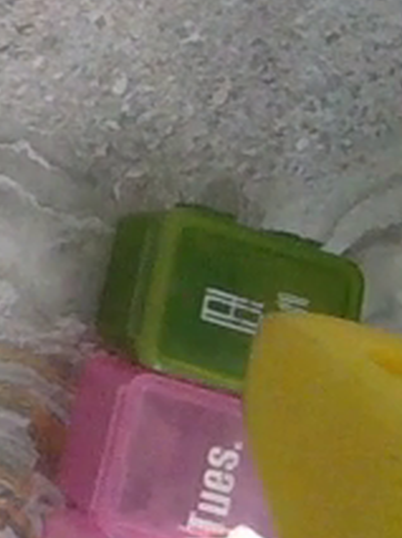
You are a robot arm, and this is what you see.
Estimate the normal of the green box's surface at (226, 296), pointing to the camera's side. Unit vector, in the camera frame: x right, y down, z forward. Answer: (0.50, 0.04, -0.87)
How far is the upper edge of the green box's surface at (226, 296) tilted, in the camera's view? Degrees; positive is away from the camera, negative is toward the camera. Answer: -4
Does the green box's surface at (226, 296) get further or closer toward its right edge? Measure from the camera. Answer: Further.
